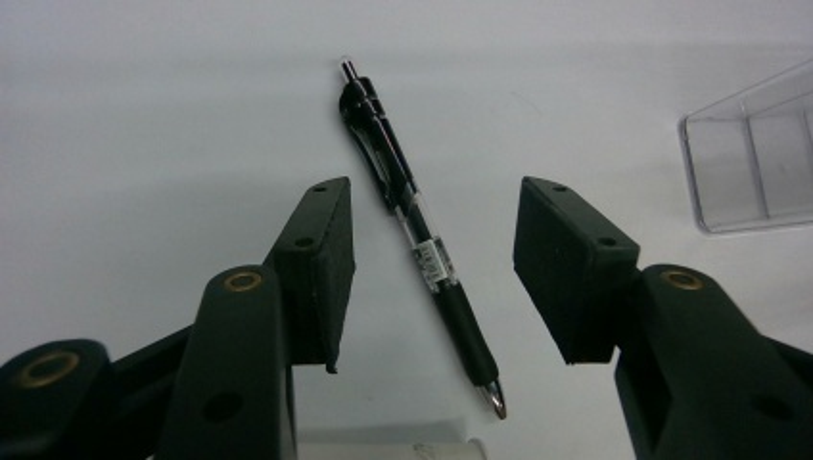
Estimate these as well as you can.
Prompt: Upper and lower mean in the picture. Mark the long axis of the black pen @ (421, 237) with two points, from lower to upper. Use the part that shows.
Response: (507, 417) and (337, 63)

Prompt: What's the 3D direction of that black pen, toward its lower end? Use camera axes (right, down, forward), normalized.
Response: x=0.43, y=0.90, z=-0.03

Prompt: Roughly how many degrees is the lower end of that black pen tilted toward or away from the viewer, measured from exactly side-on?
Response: 0°

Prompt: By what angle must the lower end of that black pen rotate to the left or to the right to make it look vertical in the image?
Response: turn it to the left by 26°

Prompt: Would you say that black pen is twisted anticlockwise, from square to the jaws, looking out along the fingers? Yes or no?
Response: yes

